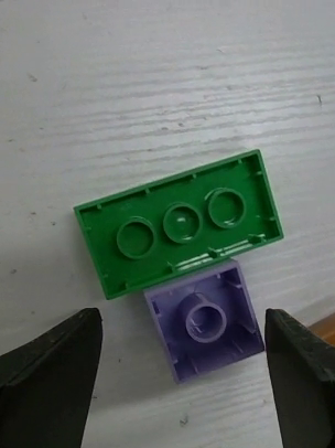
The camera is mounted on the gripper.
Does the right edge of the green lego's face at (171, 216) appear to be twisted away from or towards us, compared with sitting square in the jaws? Away from us.
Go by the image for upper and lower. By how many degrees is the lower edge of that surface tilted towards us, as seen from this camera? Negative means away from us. 0
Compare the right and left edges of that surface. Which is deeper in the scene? The right edge.
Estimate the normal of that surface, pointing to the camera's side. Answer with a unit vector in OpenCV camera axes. [0.13, 0.01, -0.99]
